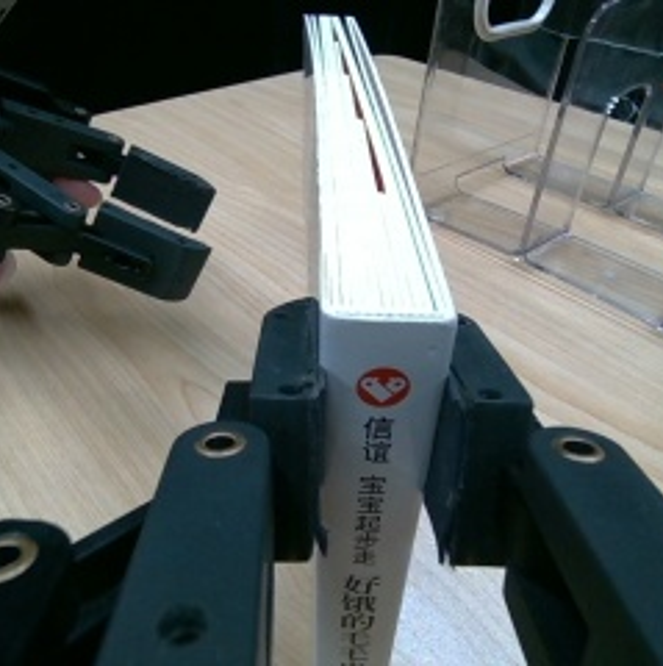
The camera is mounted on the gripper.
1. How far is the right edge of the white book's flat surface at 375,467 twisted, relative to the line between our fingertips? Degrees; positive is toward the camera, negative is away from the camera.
-2
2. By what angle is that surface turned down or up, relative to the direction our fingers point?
Down by 12 degrees
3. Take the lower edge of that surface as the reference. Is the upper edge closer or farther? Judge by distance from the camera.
Closer
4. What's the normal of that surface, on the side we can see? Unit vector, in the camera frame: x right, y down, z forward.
(0.06, 0.50, -0.86)
